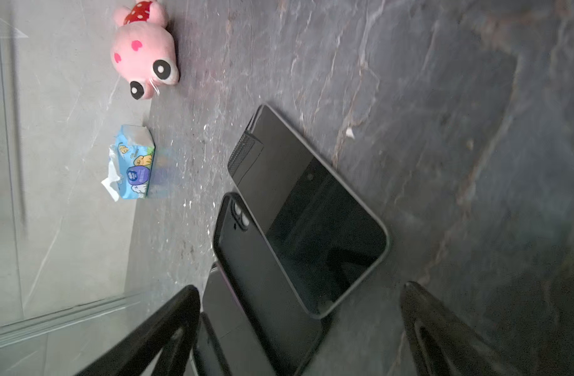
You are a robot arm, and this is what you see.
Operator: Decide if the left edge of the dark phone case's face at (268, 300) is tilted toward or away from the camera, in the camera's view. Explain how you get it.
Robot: Normal (right, down, forward): x=-0.72, y=-0.01, z=-0.69
Result: Away from the camera.
